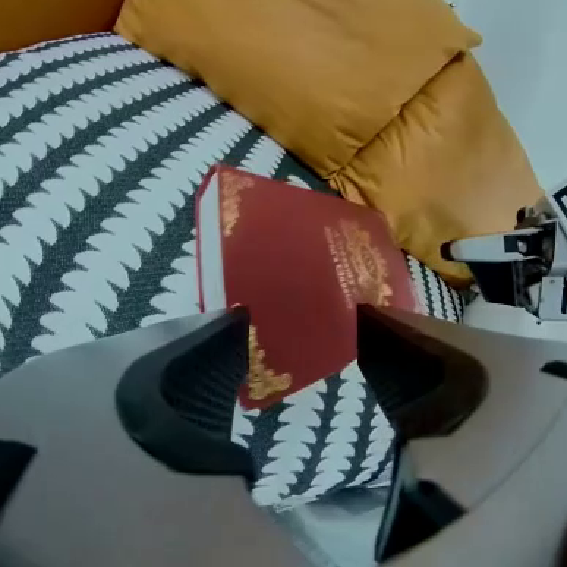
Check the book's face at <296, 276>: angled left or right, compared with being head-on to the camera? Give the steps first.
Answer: Normal (right, down, forward): [0.57, -0.23, -0.79]
Result: Right
